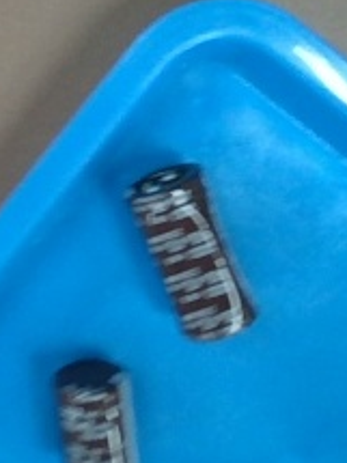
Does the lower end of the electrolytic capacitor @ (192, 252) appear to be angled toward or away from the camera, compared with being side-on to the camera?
away

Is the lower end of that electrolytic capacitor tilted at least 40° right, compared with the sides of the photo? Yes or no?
no

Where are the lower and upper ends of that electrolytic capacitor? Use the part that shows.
(222, 338) and (163, 169)

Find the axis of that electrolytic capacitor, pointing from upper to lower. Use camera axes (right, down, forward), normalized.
x=0.30, y=0.89, z=0.34

